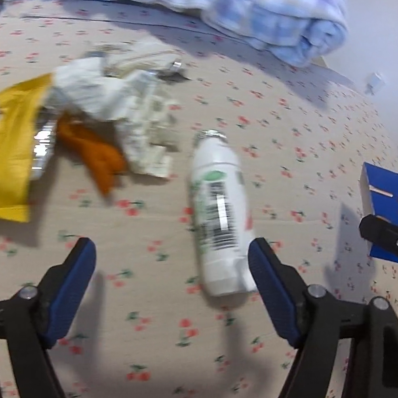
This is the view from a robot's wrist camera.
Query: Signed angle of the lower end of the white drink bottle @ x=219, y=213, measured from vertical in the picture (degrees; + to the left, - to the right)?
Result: -4
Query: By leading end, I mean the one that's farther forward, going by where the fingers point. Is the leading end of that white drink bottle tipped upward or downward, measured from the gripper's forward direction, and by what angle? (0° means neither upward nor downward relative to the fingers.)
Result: Up by 46 deg
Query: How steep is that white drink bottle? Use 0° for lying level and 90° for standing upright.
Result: 1 deg
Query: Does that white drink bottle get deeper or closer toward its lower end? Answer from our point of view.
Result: Closer
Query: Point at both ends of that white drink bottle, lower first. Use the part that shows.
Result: x=224, y=296 and x=211, y=129
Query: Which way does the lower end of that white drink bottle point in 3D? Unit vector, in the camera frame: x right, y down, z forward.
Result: [0.05, 0.92, -0.40]
